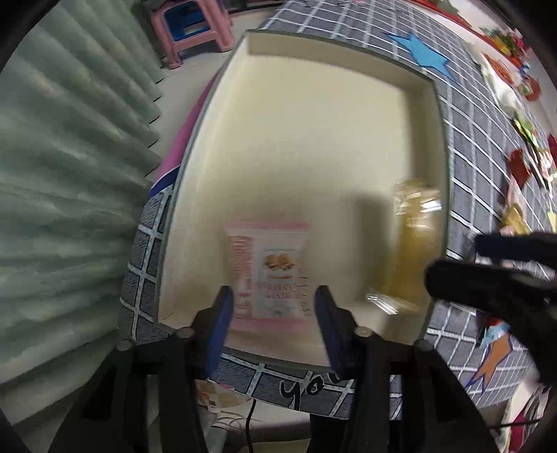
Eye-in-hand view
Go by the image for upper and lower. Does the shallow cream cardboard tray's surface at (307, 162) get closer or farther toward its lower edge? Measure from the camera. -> Closer.
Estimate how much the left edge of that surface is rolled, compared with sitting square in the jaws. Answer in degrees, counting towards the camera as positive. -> -4
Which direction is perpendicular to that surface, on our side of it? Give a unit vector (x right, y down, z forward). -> (-0.04, -0.09, -1.00)
